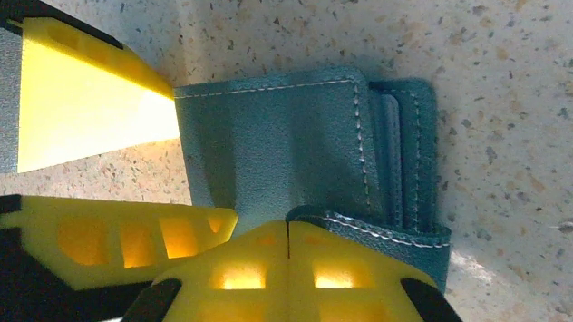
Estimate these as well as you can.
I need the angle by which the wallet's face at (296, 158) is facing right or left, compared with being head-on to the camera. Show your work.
Normal (right, down, forward): [-0.48, 0.30, -0.83]
Result: 28 deg left
